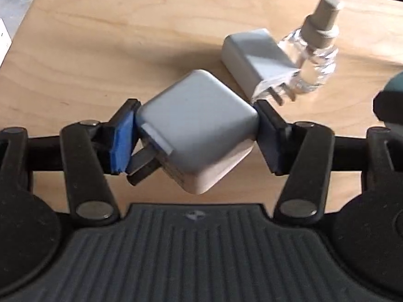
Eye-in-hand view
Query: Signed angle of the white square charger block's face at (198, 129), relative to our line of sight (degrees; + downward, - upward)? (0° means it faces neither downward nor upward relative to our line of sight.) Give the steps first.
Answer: Normal (right, down, forward): (0.03, -0.40, -0.92)
Result: -27
